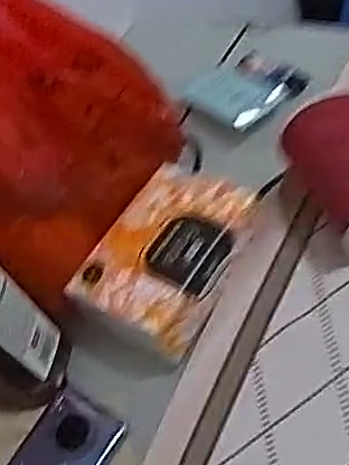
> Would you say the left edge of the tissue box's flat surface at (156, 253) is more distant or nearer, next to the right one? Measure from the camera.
more distant
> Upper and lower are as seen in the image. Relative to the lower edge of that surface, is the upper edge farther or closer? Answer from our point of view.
farther
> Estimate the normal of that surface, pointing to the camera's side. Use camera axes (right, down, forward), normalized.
[-0.32, -0.57, -0.75]
